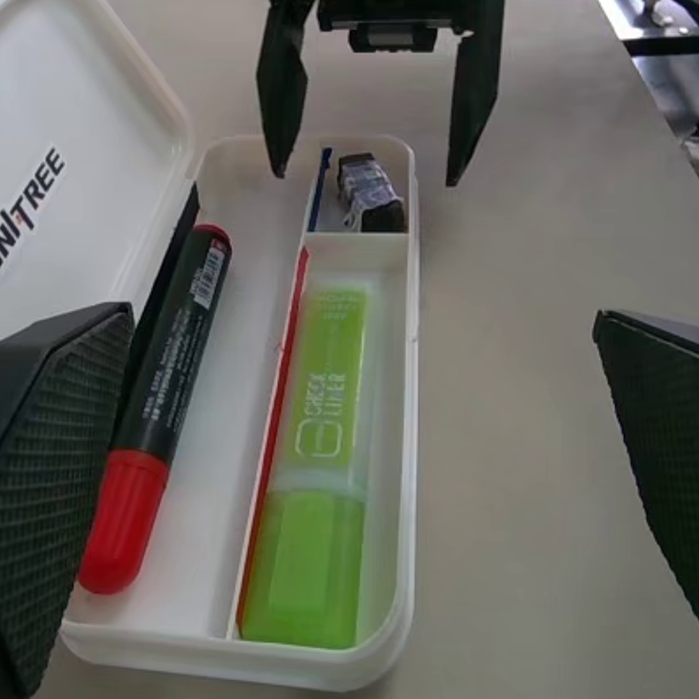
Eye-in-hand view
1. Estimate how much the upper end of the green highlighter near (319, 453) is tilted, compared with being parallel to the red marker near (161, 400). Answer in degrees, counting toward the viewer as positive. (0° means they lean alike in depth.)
-5
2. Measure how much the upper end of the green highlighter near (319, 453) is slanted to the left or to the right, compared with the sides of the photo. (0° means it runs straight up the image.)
Right by 7 deg
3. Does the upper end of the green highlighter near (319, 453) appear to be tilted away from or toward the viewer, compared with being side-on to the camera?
Away
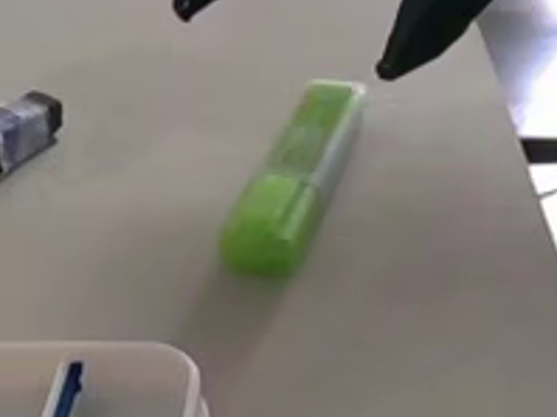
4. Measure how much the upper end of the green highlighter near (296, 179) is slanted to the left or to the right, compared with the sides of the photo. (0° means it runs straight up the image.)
Right by 27 deg
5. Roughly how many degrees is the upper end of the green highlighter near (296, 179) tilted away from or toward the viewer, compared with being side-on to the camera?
Away by 57 deg
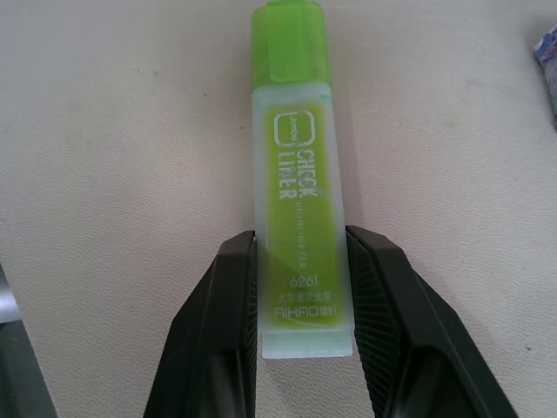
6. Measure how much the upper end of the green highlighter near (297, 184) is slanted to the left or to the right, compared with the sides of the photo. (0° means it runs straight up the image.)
Left by 3 deg
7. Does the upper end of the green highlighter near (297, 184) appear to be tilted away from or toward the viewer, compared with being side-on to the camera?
Away
